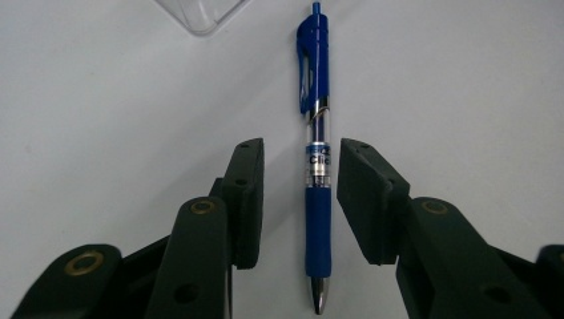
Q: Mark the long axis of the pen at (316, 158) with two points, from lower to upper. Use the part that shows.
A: (320, 314) and (312, 3)
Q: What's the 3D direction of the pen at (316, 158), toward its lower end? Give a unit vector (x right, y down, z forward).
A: [0.00, 0.99, -0.17]
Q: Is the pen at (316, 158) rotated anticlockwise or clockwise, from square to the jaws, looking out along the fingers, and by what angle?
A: 0 degrees
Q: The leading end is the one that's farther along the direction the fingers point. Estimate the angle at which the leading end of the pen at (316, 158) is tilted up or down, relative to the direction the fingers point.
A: up by 63 degrees
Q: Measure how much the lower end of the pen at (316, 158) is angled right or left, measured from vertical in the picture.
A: right by 1 degree
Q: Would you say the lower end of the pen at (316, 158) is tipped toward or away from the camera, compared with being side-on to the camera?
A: toward the camera
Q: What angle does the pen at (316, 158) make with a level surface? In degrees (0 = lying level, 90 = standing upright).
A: 1 degree
